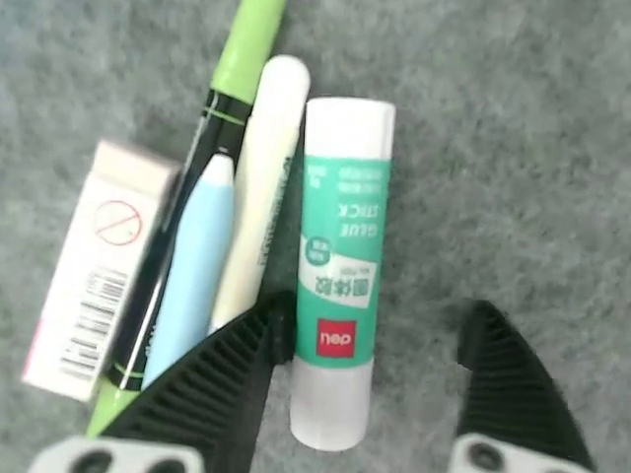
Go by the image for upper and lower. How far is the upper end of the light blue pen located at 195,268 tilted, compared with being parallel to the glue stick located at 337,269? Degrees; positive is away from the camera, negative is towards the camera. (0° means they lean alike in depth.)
-2
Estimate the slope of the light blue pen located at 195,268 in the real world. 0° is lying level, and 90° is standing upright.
2 degrees
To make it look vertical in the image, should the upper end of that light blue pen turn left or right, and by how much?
Turn it left by 15 degrees
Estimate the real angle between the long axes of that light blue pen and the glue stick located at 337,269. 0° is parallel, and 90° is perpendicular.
14 degrees
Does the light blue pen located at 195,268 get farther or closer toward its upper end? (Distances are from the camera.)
Closer
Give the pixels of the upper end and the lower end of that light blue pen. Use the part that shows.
225,155 and 162,391
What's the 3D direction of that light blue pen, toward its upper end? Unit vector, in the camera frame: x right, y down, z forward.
x=0.29, y=-0.94, z=-0.16
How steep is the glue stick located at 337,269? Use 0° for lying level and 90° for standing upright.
3 degrees
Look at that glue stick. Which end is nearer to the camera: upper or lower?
The upper end
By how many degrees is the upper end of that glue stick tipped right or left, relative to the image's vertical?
Right by 3 degrees
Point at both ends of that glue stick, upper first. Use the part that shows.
347,97 and 327,451
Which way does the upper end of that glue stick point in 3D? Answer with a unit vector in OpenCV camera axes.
x=0.04, y=-0.98, z=-0.19
